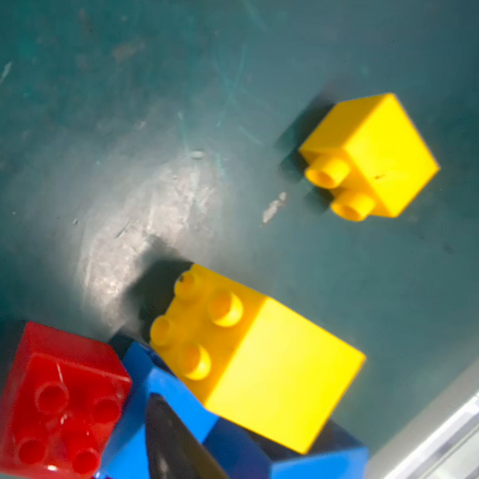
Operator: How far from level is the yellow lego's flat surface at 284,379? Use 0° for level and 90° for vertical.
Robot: 2 degrees
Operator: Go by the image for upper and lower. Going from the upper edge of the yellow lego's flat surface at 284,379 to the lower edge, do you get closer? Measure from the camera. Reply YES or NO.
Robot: NO
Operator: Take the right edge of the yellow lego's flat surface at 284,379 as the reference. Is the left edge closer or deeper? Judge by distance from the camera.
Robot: closer
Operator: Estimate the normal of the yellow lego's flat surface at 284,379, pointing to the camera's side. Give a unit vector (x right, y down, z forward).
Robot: (0.63, 0.22, -0.75)
